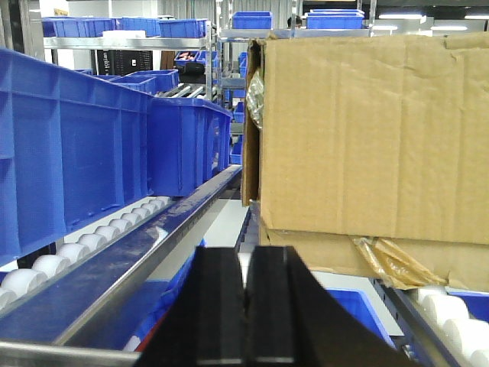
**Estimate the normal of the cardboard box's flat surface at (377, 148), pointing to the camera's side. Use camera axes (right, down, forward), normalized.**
[-0.19, 0.08, -0.98]

